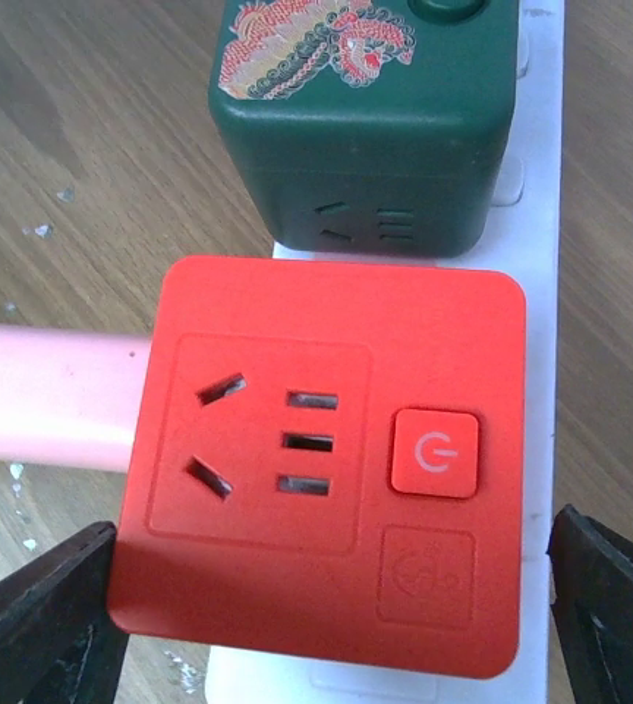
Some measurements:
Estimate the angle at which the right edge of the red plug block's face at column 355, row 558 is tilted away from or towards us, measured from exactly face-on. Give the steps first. Normal (right, down, forward): (-0.11, -0.26, -0.96)
Result: towards by 3°
